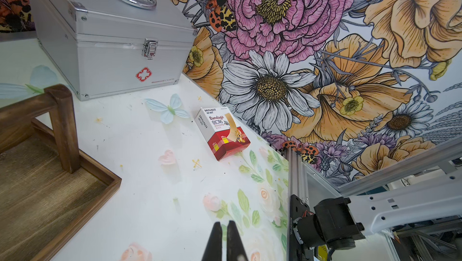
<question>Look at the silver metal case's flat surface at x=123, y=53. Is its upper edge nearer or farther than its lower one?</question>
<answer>Nearer.</answer>
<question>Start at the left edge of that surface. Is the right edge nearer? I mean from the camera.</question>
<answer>Nope.</answer>
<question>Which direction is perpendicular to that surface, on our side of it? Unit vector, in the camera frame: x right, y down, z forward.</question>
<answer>x=0.67, y=0.73, z=-0.15</answer>
